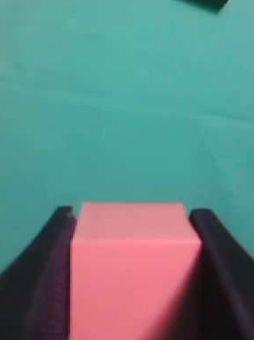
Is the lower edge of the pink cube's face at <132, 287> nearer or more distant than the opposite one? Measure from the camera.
More distant
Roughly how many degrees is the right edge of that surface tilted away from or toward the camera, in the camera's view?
4° away
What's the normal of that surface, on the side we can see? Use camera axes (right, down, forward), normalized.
x=0.04, y=0.27, z=-0.96
